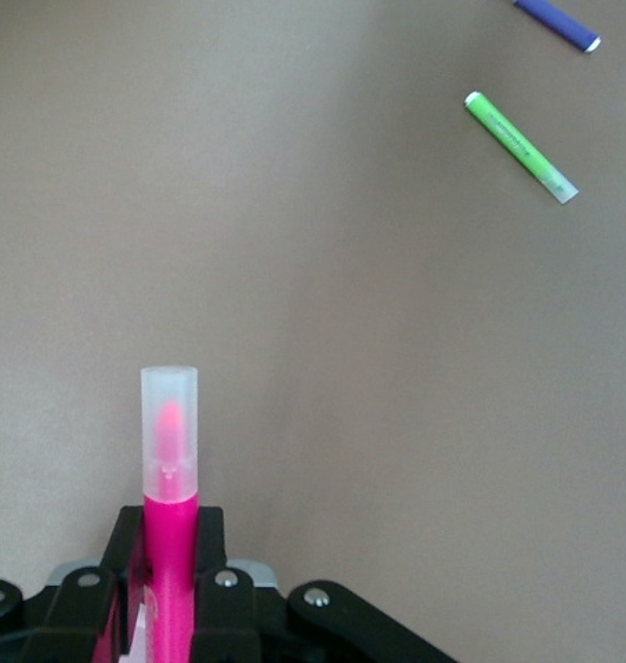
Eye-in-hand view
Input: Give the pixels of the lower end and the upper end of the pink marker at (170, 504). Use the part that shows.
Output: (171, 662) and (170, 366)
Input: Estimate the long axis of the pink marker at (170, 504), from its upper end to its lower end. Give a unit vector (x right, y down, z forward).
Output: [0.01, 1.00, -0.02]
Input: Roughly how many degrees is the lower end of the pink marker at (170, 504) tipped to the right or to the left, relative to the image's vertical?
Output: 0 degrees
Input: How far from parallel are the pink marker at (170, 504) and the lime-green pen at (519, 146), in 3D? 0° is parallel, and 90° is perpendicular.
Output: 40 degrees
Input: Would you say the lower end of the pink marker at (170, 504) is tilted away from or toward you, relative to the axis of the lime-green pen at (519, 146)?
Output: away
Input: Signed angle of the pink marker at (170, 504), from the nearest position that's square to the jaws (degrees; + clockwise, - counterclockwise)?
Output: 1
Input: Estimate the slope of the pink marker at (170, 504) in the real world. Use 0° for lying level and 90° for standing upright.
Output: 19 degrees
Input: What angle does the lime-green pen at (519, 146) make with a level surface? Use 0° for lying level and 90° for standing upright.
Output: 1 degree
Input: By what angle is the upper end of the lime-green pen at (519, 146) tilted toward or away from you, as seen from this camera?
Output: 0 degrees
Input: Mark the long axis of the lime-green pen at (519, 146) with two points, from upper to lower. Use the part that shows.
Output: (469, 95) and (571, 198)
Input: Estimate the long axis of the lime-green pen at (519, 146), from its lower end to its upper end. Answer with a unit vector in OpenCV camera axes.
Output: [-0.65, -0.76, -0.01]
